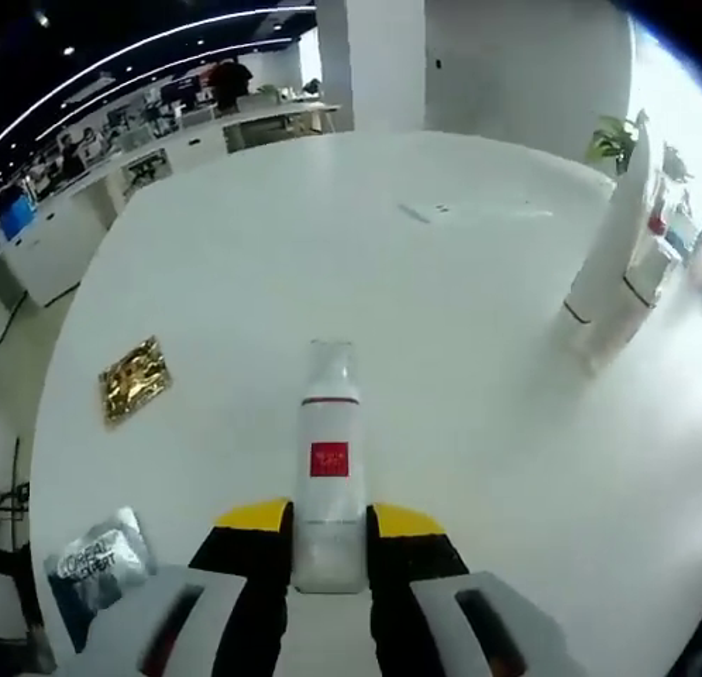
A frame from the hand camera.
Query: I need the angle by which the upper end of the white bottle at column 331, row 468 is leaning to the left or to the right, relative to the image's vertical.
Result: 1° left
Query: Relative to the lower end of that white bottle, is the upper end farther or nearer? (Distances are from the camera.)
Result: Farther
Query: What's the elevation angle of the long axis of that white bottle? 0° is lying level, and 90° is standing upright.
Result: 7°
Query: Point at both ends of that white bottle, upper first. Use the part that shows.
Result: column 328, row 342 and column 333, row 593
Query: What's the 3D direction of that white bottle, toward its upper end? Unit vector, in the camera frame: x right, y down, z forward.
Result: [-0.06, -0.67, 0.74]
